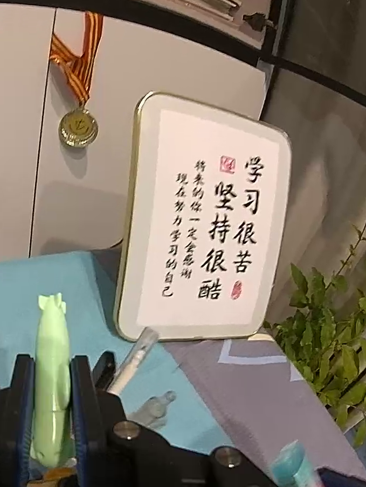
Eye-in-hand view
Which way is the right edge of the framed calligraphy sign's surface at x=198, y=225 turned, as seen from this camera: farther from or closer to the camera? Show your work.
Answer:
Normal (right, down, forward): [0.46, 0.19, -0.87]
Result: Farther from the camera
